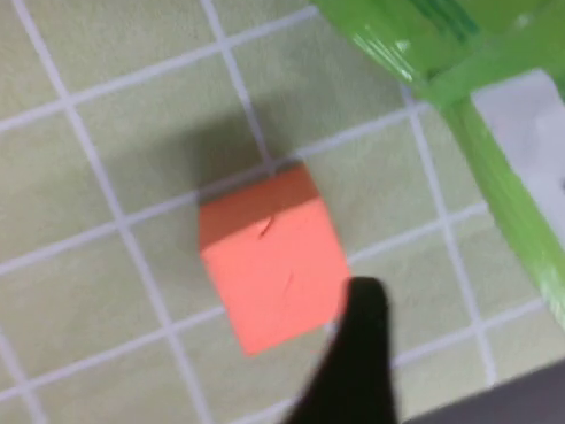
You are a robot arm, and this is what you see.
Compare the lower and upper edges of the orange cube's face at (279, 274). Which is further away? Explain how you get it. Normal (right, down, forward): [0.13, 0.39, -0.91]
Result: Lower
